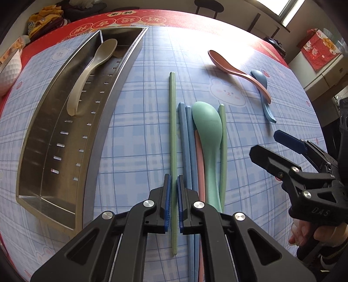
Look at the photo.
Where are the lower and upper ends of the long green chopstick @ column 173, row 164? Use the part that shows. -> column 174, row 255 and column 172, row 71
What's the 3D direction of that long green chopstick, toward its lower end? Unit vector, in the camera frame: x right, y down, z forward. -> x=0.01, y=0.95, z=-0.32
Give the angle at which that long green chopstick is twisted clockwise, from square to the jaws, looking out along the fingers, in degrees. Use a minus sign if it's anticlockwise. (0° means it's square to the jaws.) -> -1
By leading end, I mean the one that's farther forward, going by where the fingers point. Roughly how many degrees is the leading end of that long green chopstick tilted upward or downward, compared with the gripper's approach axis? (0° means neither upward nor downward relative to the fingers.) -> up by 57 degrees
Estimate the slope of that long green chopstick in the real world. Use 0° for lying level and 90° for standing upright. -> 1 degree
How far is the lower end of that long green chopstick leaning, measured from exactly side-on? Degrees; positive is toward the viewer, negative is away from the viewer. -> 15
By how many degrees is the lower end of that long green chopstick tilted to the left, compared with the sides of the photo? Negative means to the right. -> -1
